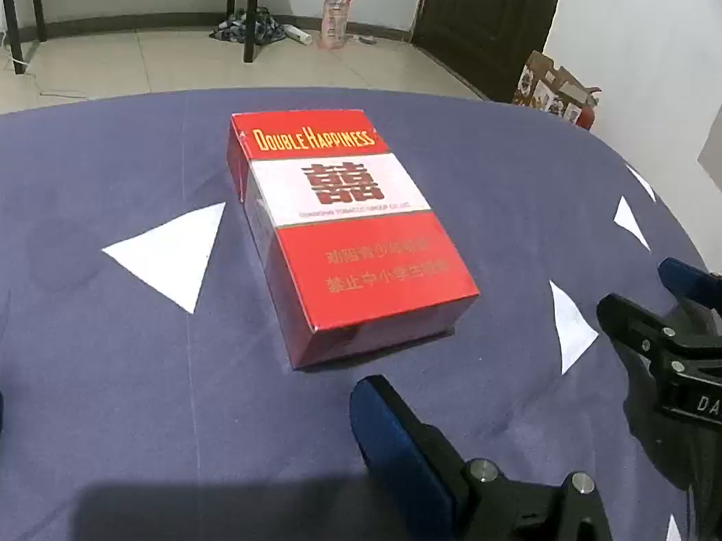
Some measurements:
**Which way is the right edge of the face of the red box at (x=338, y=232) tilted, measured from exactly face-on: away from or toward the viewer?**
away

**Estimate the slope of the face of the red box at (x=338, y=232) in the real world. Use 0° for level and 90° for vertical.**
3 deg

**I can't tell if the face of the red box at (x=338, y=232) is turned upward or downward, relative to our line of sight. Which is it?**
up

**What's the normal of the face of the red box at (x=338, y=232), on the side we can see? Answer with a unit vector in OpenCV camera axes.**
x=0.31, y=-0.58, z=-0.75

